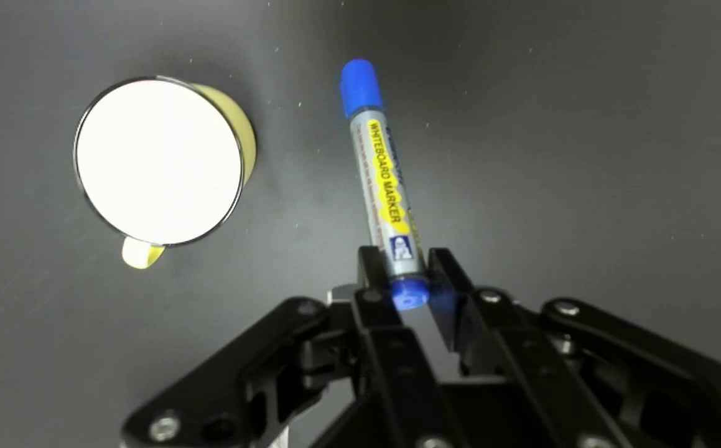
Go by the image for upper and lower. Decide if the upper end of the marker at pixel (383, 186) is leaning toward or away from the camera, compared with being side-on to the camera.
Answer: Away from the camera.
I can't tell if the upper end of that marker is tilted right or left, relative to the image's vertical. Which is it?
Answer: Left.
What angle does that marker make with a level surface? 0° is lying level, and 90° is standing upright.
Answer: 51°.
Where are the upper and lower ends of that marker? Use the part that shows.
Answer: (351, 60) and (415, 307)
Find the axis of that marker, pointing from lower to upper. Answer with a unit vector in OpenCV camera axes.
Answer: (-0.17, -0.82, 0.55)
